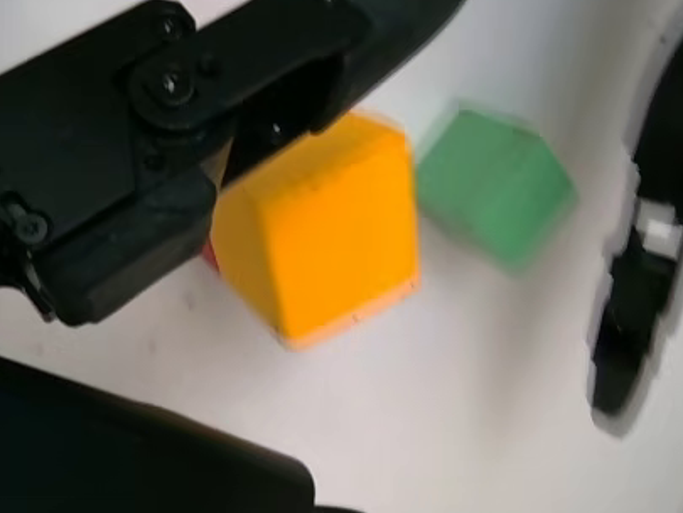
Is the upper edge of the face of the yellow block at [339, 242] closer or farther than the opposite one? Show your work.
Normal (right, down, forward): (0.53, 0.42, -0.74)
Result: Closer
